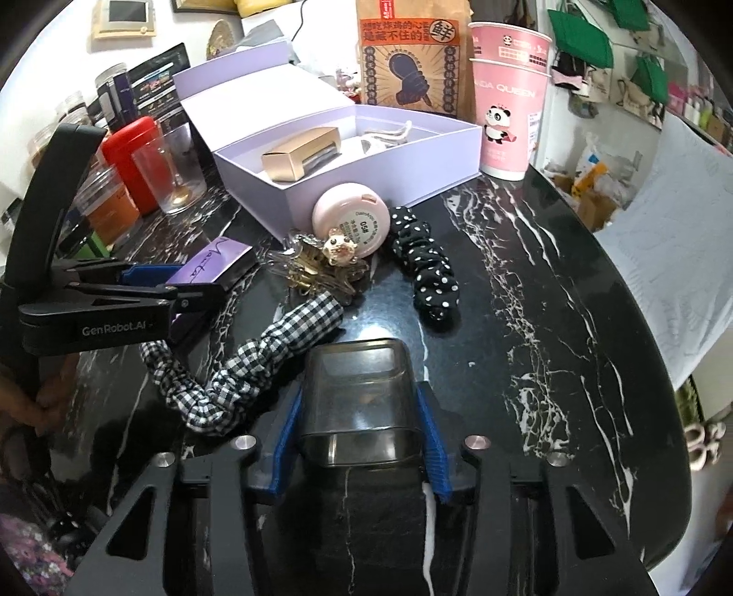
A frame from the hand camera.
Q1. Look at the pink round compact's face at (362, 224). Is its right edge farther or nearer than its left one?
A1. Farther

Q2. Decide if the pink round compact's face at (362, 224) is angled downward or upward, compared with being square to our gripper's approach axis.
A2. Down

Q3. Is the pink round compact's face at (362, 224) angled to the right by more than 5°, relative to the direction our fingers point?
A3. Yep

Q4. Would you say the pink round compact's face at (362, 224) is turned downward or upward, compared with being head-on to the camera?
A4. Down

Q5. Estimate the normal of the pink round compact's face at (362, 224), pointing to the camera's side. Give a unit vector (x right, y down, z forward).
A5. [0.38, 0.61, -0.70]

